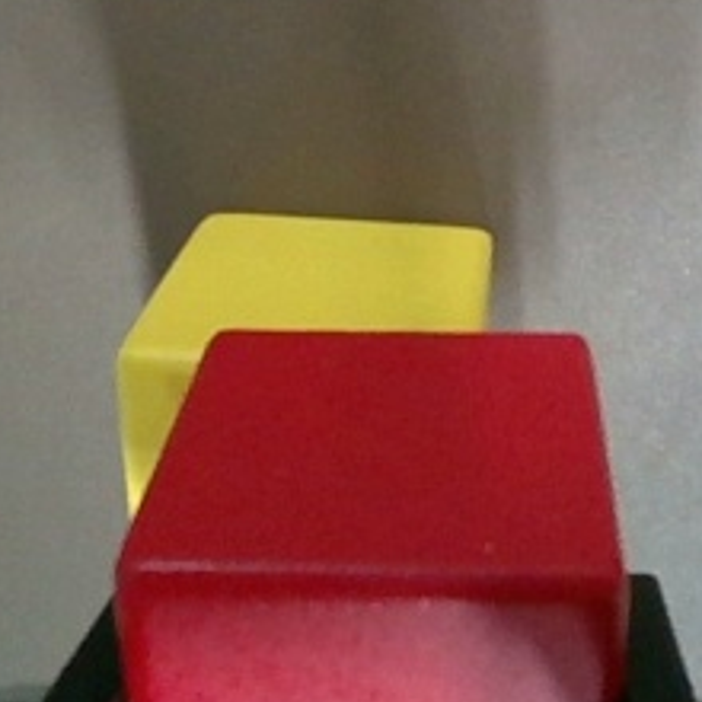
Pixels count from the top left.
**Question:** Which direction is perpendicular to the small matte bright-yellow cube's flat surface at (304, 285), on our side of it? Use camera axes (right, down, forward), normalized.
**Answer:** (0.04, -0.87, -0.49)

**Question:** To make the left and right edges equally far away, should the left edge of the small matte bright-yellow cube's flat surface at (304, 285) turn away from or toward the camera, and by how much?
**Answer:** turn it away from the camera by 3 deg

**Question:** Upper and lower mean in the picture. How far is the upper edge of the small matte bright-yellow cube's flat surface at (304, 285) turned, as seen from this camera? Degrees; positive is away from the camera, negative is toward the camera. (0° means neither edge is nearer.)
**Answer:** 64

